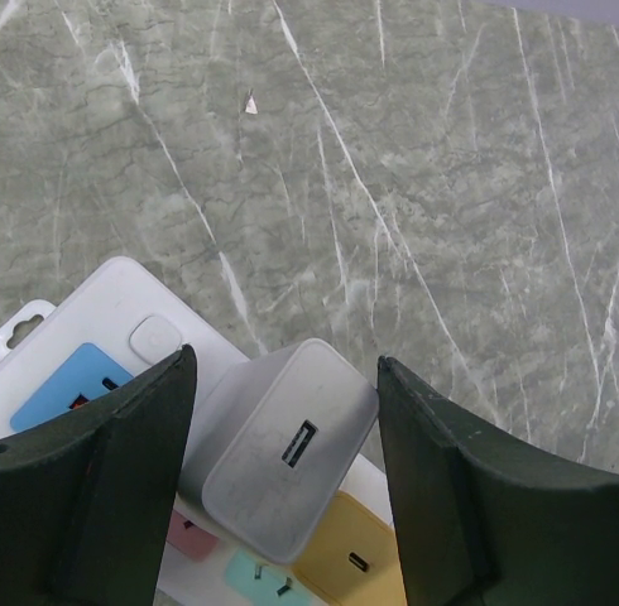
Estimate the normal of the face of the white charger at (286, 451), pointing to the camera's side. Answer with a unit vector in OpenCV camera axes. x=0.42, y=-0.21, z=-0.89
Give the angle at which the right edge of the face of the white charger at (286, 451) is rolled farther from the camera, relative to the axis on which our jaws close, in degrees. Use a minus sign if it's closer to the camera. 24
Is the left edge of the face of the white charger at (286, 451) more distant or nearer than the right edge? Nearer.
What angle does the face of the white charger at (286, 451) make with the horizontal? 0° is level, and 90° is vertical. 5°.
